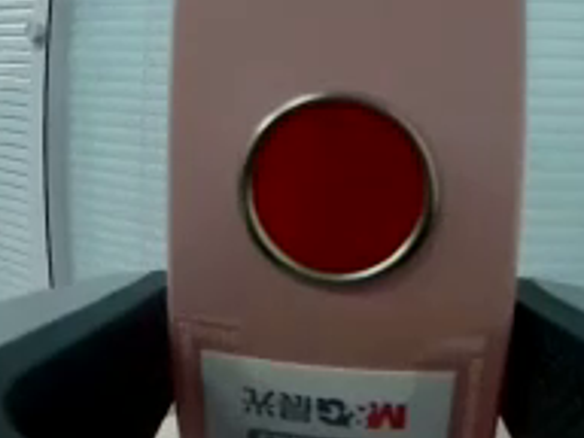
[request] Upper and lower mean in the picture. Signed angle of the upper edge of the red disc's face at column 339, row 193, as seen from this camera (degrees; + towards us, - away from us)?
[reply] 14
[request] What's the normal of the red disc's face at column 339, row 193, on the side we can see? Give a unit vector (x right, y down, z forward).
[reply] (-0.18, 0.28, -0.94)
